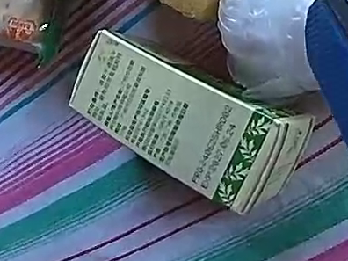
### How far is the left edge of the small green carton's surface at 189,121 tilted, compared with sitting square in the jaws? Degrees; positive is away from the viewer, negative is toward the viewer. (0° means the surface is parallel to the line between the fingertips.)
36

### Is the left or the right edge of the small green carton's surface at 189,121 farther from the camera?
the left edge

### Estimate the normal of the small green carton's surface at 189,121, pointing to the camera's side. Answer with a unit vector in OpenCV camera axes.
[-0.54, 0.05, -0.84]

